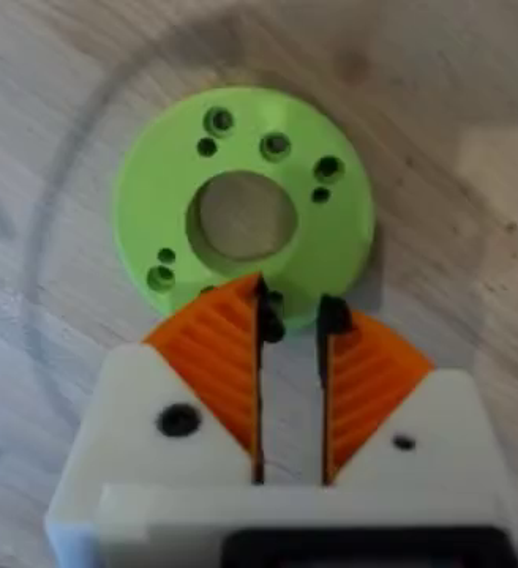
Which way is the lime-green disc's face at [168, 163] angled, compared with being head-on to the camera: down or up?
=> Down
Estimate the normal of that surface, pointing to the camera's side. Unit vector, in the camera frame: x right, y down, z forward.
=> (-0.05, 0.37, -0.93)
